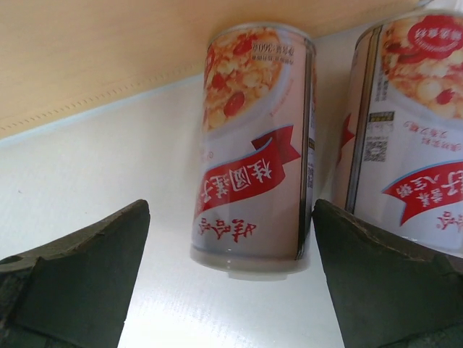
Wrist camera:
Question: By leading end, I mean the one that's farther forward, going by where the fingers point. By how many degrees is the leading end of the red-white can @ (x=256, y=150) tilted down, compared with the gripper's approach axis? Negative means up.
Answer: -34

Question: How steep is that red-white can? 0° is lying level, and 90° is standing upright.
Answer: 0 degrees.

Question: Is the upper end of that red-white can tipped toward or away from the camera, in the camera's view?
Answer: Away.

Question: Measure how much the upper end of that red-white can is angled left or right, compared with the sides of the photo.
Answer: 4 degrees right.

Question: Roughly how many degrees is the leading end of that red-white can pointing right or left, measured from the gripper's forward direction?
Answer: 5 degrees right.

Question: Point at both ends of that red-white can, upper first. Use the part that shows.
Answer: (x=264, y=22) and (x=249, y=270)

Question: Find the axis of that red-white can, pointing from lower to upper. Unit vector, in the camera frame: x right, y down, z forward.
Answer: (0.07, -0.99, 0.08)

